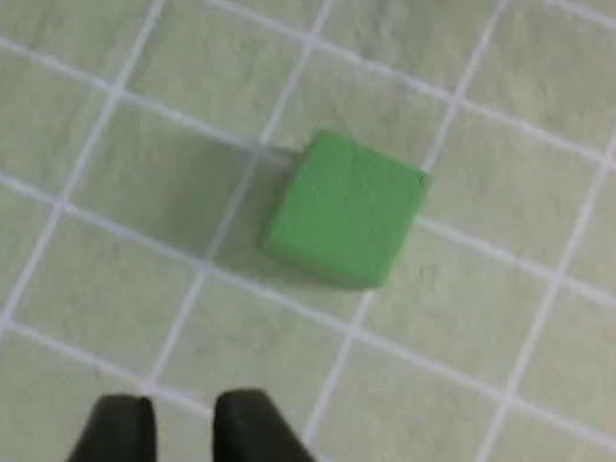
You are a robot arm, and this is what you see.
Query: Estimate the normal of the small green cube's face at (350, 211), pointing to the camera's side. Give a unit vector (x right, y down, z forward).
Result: (0.14, -0.14, -0.98)
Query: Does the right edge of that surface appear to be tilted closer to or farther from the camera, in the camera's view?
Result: Farther
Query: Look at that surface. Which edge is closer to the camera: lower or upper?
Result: The lower edge
